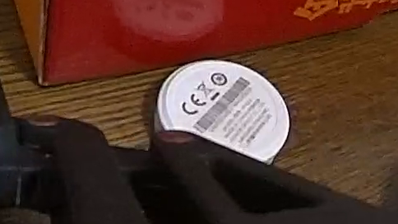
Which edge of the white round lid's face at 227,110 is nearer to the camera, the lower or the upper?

lower

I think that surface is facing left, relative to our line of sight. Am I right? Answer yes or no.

no

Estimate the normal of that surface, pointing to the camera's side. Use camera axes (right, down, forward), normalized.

(0.27, -0.61, -0.74)

